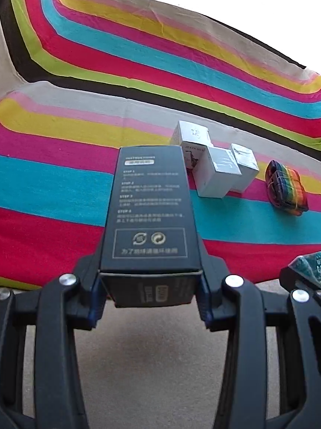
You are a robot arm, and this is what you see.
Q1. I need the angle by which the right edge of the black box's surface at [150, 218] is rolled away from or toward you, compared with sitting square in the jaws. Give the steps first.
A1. Normal (right, down, forward): (0.02, -0.64, -0.77)
Line between the fingertips: (1.00, 0.00, 0.05)
Result: Toward me by 1°

